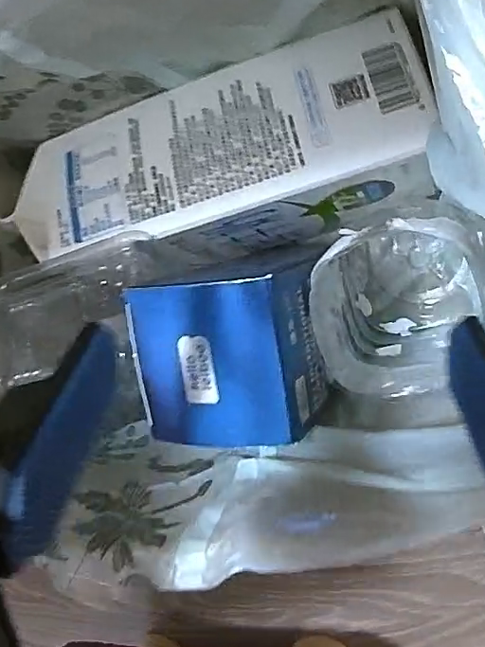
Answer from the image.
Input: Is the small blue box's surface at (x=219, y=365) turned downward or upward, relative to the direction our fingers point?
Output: upward
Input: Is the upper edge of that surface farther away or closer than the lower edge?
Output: closer
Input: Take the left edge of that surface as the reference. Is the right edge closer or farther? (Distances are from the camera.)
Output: closer
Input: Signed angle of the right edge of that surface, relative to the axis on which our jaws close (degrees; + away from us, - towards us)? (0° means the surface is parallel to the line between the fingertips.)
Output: -19
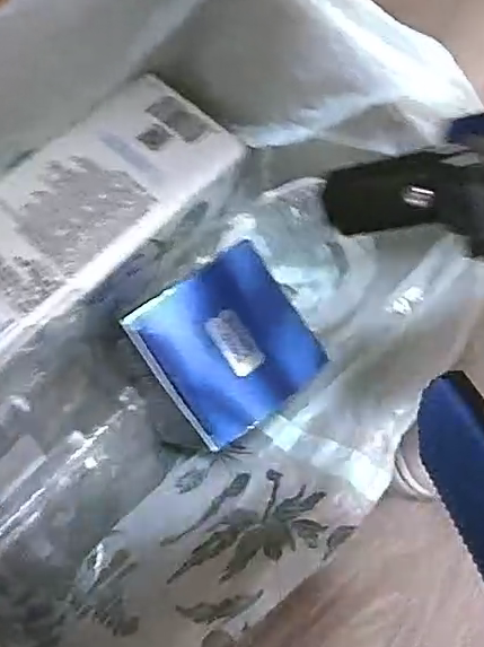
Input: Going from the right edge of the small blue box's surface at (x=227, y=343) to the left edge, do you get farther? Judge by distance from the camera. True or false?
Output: false
